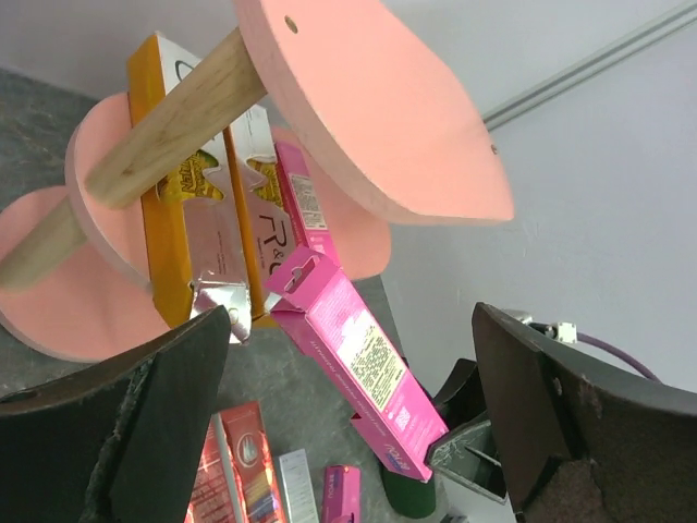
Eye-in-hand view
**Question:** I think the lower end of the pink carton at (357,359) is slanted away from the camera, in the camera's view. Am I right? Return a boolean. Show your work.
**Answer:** Ends: lower (436,472); upper (285,256)
Axis, upper to lower (right, down, forward): x=0.49, y=0.78, z=0.40
Result: True

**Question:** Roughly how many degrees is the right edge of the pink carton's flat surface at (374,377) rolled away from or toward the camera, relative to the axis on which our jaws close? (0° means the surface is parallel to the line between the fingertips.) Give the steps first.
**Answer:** Normal (right, down, forward): x=0.68, y=-0.04, z=-0.73
Line between the fingertips: x=1.00, y=-0.01, z=-0.02
Result: Away by 44°

